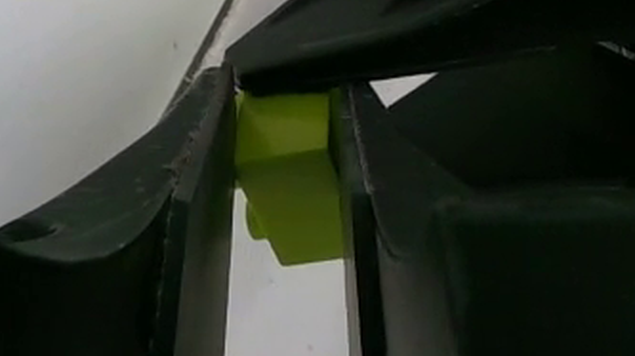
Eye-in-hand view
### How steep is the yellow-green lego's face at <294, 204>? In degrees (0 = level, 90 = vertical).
71°.

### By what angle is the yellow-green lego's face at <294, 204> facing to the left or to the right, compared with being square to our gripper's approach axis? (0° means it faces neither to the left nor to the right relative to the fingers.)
Left by 2°.

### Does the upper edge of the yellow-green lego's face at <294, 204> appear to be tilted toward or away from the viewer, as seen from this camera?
Toward.

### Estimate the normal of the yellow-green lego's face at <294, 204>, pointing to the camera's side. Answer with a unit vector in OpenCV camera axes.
[-0.03, 0.73, -0.68]

